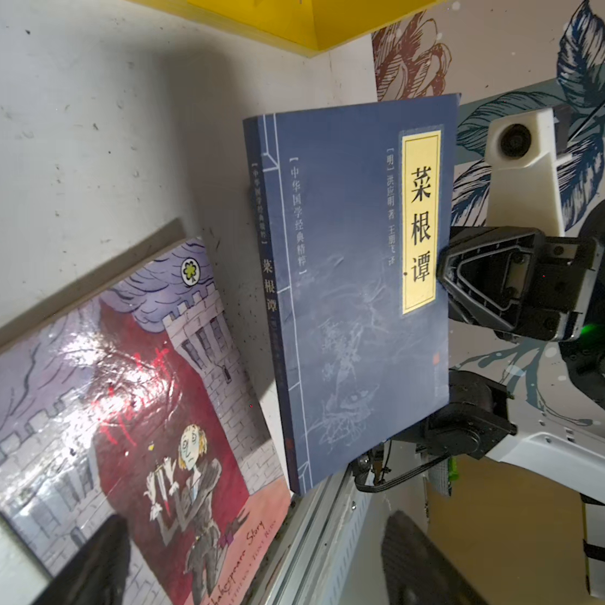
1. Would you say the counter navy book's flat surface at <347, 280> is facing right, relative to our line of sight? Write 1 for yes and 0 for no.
1
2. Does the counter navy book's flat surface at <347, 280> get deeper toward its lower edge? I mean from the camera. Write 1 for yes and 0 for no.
1
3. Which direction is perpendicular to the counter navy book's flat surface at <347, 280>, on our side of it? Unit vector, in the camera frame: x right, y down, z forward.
[0.60, 0.21, -0.77]
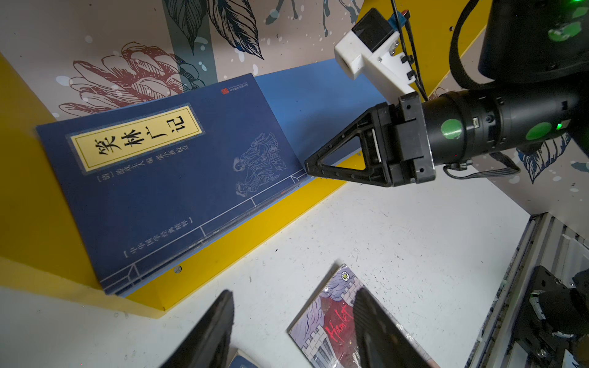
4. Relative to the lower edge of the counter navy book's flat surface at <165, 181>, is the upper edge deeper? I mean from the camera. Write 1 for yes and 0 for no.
1
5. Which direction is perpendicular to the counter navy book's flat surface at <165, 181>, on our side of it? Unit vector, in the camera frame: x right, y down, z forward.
[0.35, -0.35, -0.87]
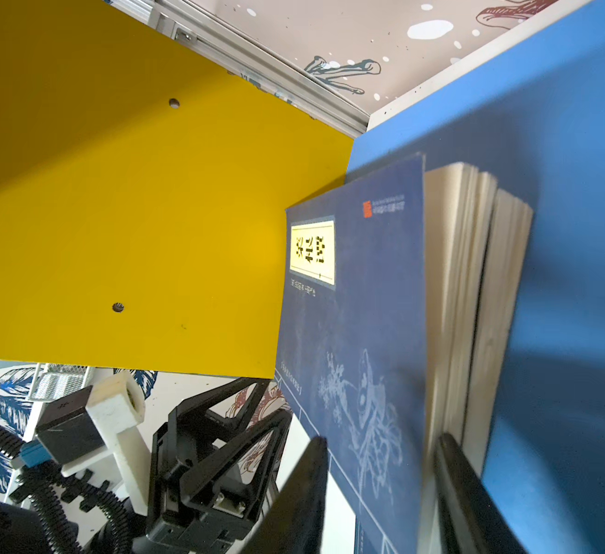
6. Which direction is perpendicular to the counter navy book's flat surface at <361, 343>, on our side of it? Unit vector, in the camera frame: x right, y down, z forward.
[-0.96, -0.04, -0.26]
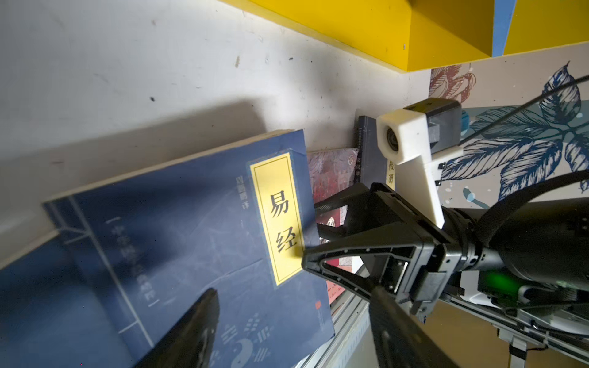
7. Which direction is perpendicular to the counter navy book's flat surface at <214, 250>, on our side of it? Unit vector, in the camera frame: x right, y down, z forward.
[0.59, 0.19, -0.78]
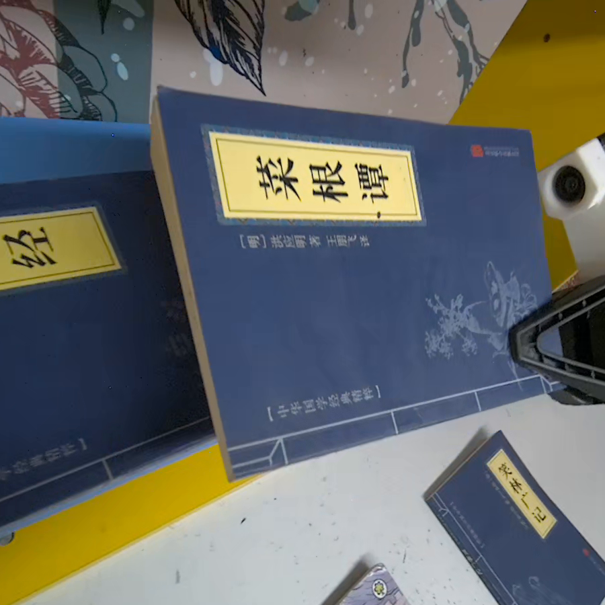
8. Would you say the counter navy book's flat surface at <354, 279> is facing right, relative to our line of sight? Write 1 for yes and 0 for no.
1
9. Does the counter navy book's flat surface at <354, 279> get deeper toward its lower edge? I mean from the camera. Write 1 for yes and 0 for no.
0
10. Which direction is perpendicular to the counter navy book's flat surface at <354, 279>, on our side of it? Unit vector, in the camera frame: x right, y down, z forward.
[0.38, -0.29, -0.88]
